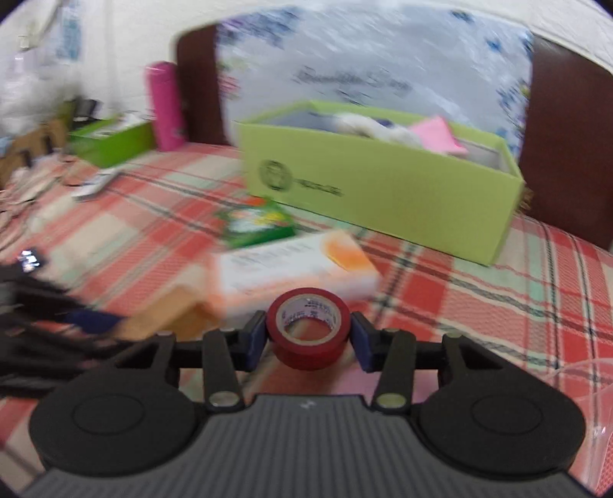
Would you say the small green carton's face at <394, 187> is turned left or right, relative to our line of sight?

Left.

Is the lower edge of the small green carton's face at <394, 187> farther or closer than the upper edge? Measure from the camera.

Farther.

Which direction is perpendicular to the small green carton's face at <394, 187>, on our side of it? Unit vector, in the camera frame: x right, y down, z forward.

(-0.50, 0.58, -0.65)

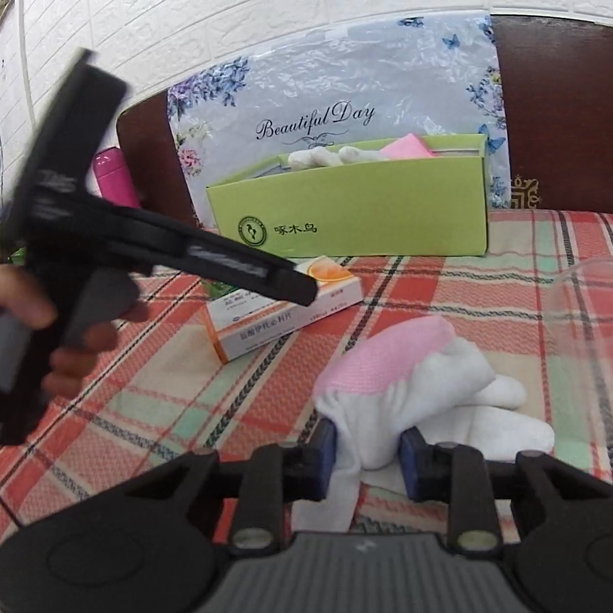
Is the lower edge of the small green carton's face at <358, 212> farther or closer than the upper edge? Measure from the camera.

Farther.

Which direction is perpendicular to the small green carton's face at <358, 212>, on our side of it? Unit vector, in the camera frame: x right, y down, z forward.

(-0.41, 0.56, -0.72)

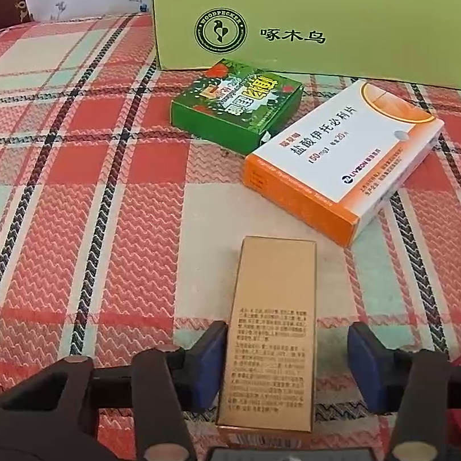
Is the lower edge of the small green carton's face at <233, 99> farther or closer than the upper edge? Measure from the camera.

Closer.

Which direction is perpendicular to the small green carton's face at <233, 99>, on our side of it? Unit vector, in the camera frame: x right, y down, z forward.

(-0.01, -0.60, -0.80)

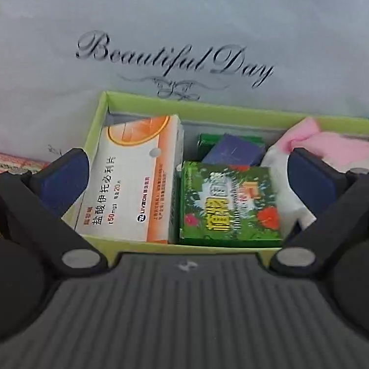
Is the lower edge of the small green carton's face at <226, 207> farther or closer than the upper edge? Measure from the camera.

Closer.

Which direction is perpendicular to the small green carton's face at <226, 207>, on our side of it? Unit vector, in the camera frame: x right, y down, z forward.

(0.11, -0.59, -0.80)

